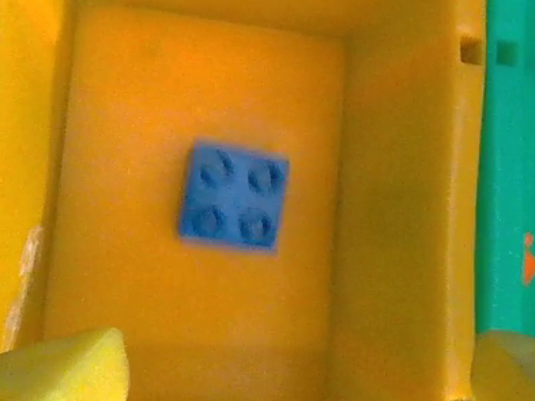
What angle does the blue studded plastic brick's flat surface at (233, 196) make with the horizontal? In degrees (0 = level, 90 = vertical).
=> 8 degrees
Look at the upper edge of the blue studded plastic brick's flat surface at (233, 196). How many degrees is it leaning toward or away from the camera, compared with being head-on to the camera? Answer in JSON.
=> {"direction": "toward", "degrees": 6}
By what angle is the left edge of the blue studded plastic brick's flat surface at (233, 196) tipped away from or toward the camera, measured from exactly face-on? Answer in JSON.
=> {"direction": "toward", "degrees": 4}
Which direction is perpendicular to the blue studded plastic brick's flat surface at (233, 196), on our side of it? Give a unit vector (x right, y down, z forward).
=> [0.13, 0.10, -0.99]
